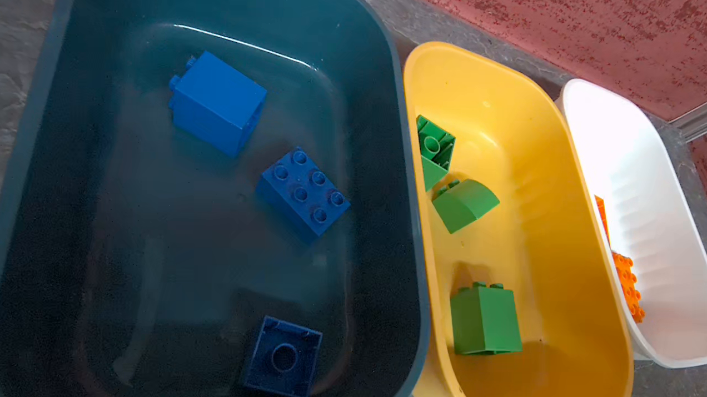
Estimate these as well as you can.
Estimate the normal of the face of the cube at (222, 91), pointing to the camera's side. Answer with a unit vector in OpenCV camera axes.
(0.39, -0.39, -0.83)

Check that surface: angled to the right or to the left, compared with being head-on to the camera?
Right.

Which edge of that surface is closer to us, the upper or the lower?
Lower.

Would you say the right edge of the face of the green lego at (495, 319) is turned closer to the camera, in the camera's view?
Nope.

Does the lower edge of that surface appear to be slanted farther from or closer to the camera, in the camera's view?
Closer.

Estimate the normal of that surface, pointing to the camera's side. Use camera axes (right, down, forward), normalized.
(0.38, -0.41, -0.83)

